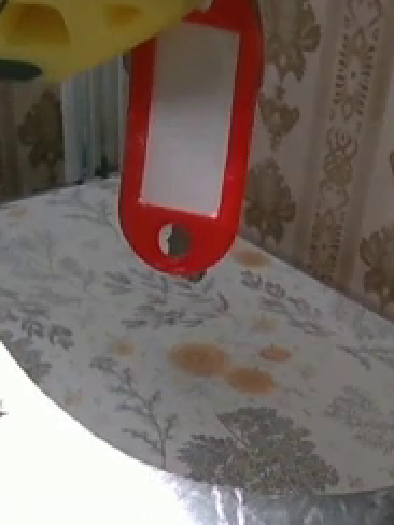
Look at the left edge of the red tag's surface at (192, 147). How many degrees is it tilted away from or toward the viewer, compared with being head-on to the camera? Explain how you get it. Normal (right, down, forward): x=-0.14, y=0.20, z=-0.97
Result: Away by 8 deg
